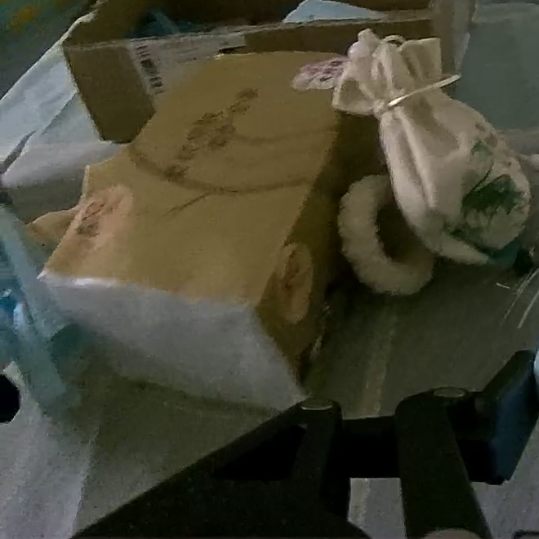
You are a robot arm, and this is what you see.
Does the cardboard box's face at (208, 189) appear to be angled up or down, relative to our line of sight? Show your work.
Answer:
Normal (right, down, forward): x=-0.30, y=-0.64, z=-0.71
Result: Up
